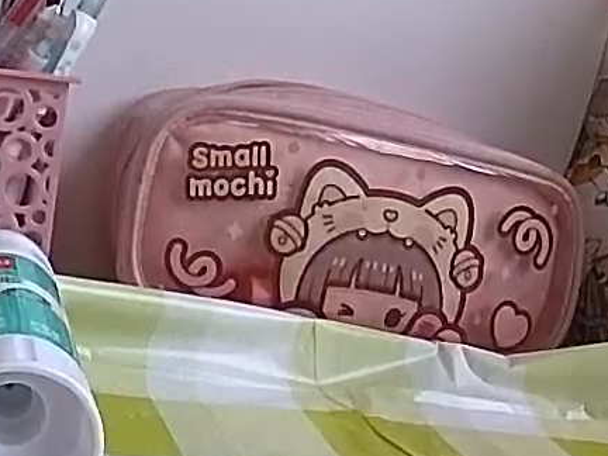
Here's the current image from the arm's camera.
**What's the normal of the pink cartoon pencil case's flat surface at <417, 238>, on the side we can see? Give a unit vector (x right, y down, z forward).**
x=0.38, y=0.15, z=-0.91

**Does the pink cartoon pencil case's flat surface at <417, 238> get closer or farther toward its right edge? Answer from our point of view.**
Farther.

